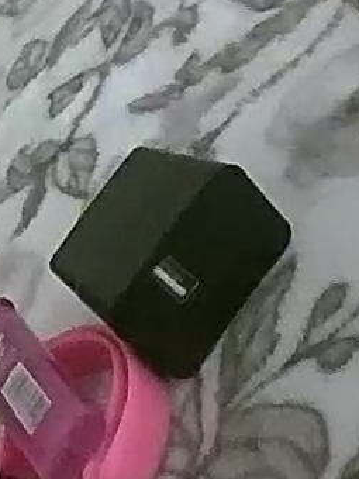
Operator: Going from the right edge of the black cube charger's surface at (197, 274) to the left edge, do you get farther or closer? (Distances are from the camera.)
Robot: closer
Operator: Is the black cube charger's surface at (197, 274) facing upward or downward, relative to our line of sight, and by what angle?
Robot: 18° down
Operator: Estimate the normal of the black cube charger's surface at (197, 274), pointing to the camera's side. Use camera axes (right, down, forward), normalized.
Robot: x=0.42, y=0.24, z=-0.88
